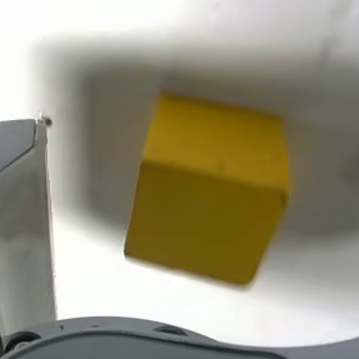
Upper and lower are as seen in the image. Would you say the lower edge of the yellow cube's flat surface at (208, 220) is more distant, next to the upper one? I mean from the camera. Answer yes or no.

yes

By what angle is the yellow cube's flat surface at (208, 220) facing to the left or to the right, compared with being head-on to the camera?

to the left by 3°

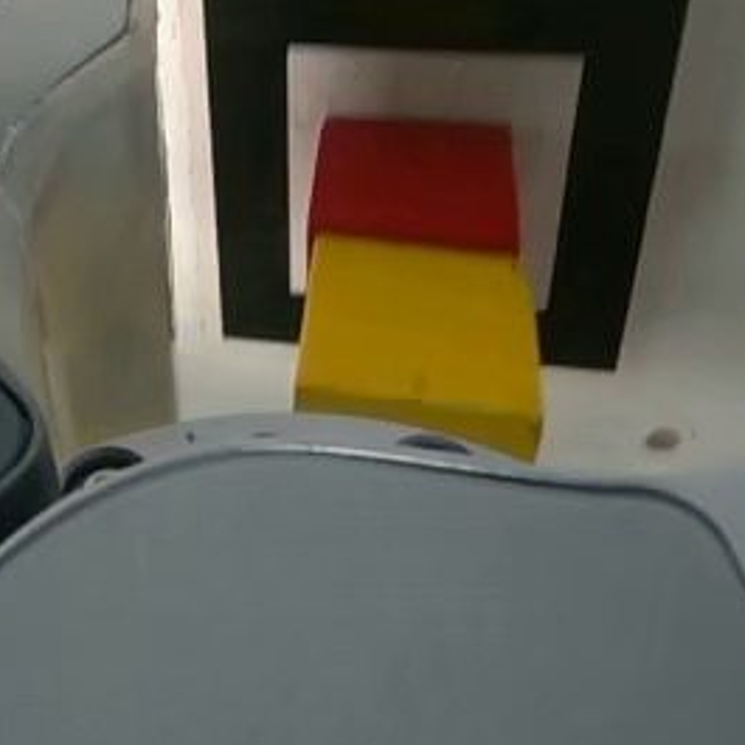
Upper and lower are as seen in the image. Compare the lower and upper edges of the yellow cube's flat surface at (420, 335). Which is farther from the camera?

the upper edge

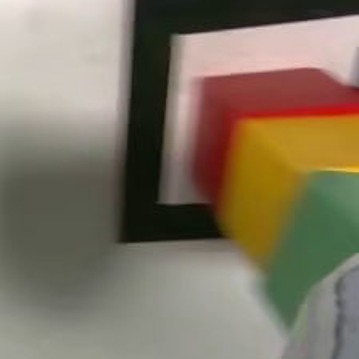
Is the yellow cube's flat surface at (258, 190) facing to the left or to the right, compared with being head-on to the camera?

to the left

